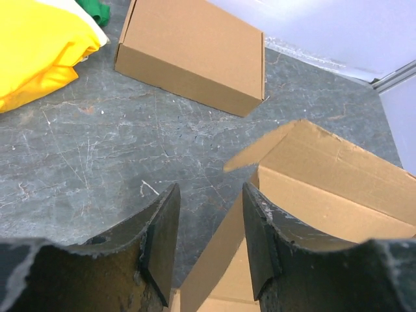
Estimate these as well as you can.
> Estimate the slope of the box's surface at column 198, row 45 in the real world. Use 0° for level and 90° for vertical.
1°
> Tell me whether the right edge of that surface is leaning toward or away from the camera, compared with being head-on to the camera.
away
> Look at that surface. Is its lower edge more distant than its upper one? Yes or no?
no
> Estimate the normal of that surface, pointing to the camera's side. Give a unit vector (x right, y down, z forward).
(0.44, -0.32, -0.84)
